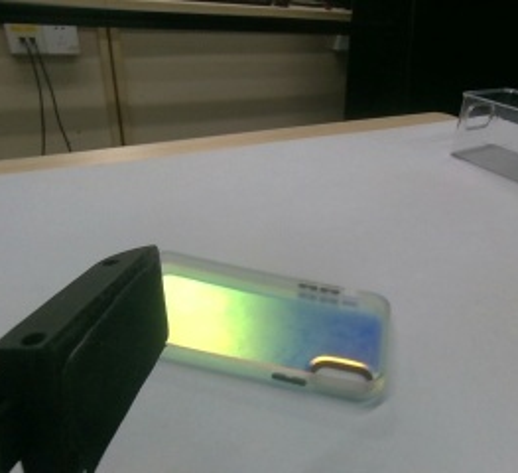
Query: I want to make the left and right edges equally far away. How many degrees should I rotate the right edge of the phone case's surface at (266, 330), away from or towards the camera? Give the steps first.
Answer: Normal (right, down, forward): [0.02, -0.84, -0.54]
Result: Turn it 2 deg towards the camera
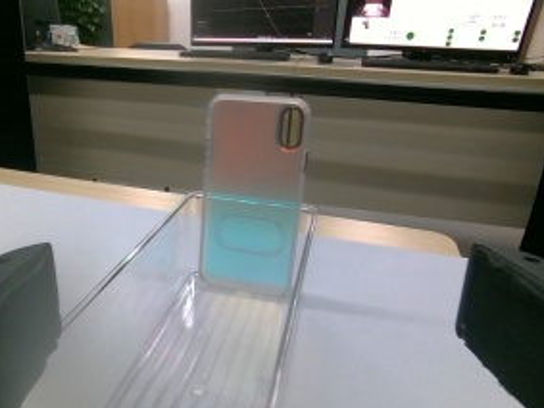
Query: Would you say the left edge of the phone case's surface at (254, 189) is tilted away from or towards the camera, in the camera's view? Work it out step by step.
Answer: Normal (right, down, forward): [-0.12, 0.25, -0.96]
Result: Away
